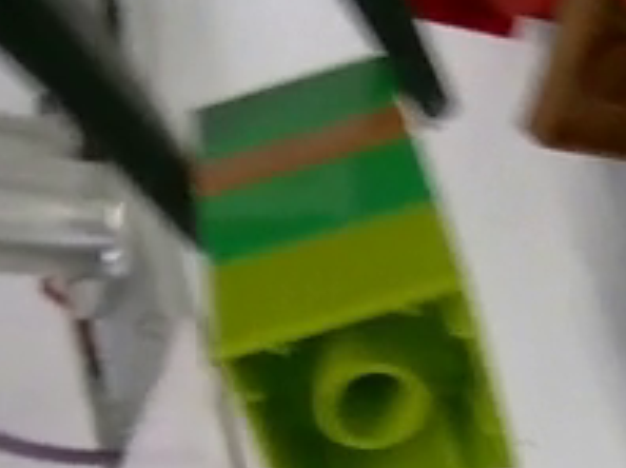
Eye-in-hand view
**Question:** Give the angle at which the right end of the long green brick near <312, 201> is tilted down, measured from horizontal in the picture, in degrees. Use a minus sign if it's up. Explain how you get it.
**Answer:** Ends: right <421, 166>; left <201, 237>
Result: -18

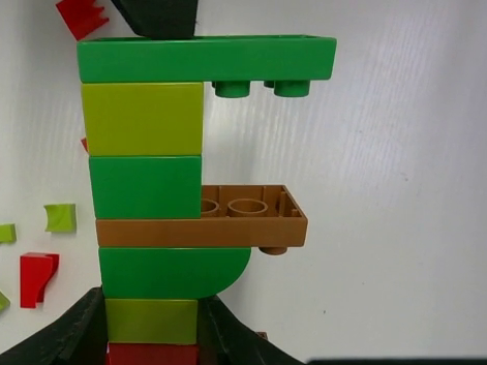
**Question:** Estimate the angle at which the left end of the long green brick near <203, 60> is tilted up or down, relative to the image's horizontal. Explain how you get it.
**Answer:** Ends: left <78, 63>; right <334, 57>
Result: Down by 1°.

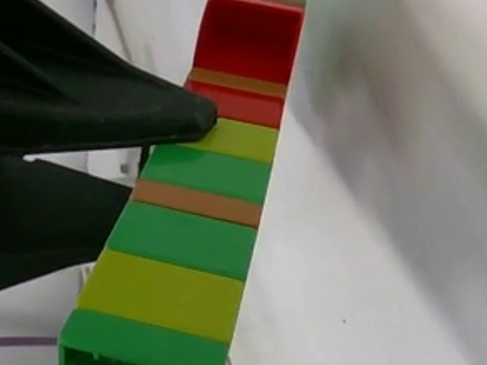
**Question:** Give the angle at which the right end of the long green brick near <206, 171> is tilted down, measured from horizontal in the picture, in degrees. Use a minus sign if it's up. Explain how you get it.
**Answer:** Ends: right <268, 185>; left <144, 158>
Result: 12

